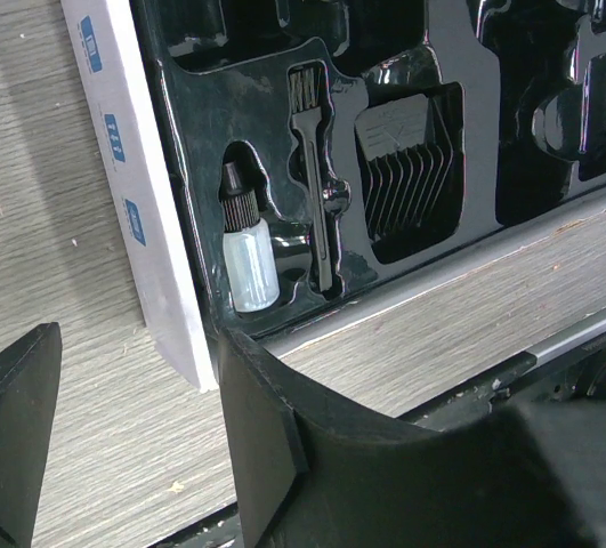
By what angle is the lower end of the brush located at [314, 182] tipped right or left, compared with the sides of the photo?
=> 6 deg right
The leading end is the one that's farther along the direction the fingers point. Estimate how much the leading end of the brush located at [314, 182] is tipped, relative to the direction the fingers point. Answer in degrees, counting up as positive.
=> 60
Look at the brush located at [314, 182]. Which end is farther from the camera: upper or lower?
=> lower
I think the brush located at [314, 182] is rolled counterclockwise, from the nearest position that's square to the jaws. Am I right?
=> yep
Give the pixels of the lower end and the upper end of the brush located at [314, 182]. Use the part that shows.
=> [326, 291] and [301, 67]
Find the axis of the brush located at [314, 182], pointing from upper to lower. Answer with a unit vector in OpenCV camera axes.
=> (0.11, 0.91, 0.39)
